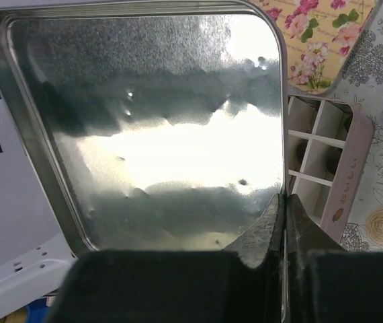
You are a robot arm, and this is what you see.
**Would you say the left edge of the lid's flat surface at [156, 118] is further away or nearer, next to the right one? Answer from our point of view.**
further away

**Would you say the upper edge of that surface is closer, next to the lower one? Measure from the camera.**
yes

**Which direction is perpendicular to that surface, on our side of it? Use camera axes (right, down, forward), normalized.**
x=-0.50, y=0.37, z=-0.79

